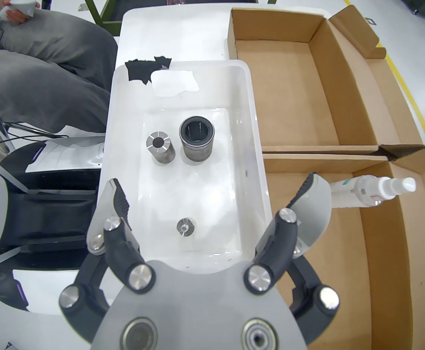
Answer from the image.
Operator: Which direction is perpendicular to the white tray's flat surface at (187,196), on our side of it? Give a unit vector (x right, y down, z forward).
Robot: (0.04, -0.21, -0.98)
